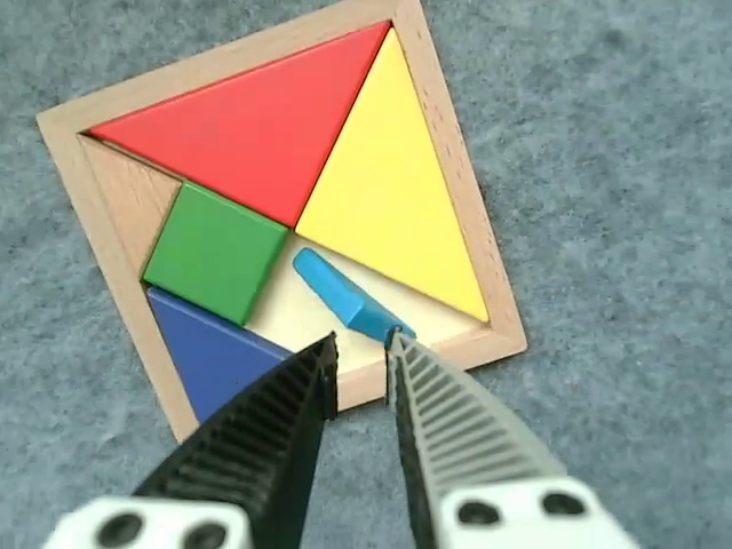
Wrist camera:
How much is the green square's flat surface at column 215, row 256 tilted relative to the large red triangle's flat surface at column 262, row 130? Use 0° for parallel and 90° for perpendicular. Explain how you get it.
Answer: Normal (right, down, forward): x=-0.04, y=0.15, z=-0.99
Other normal: x=-0.02, y=0.13, z=-0.99
Result: 2 degrees
